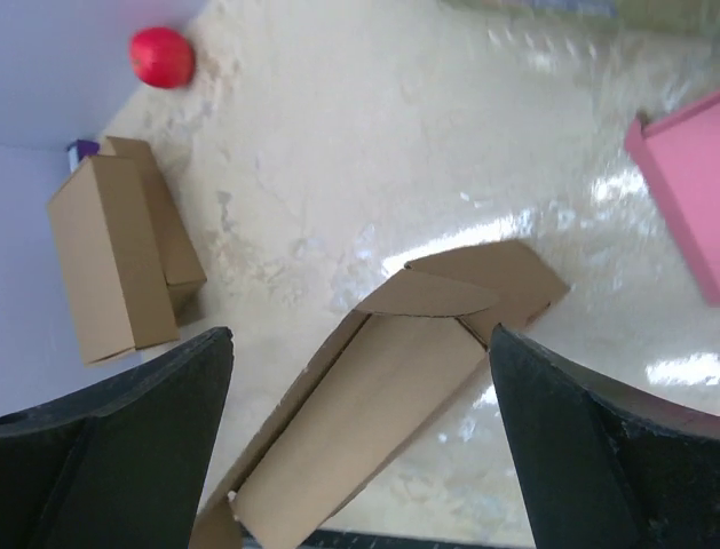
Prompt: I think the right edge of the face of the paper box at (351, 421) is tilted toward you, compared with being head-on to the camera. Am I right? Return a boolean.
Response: true

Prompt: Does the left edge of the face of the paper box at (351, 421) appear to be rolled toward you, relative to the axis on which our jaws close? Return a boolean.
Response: false

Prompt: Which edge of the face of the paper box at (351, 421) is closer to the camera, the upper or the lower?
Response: the upper edge

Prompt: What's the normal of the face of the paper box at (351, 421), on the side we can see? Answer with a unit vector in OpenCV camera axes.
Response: x=-0.57, y=0.13, z=-0.81

